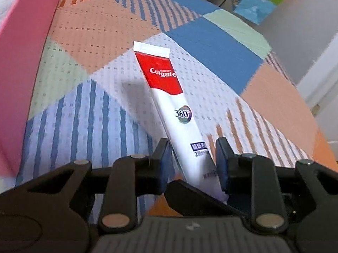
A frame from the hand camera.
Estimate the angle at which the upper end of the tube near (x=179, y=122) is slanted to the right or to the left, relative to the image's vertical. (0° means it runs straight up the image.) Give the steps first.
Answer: Ends: upper (x=145, y=37); lower (x=215, y=205)
Result: Left by 22 degrees.
